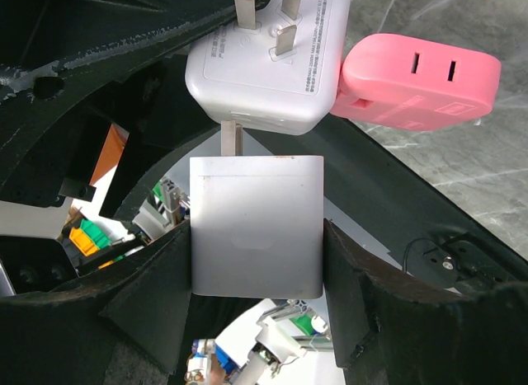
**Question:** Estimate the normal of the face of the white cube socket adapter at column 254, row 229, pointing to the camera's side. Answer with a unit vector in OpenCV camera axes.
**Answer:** x=-0.11, y=0.04, z=-0.99

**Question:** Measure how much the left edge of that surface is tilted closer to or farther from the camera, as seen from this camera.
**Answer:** 8° farther

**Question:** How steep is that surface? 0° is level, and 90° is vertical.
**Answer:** 57°

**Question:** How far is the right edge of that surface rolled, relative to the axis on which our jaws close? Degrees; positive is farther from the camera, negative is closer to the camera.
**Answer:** -4

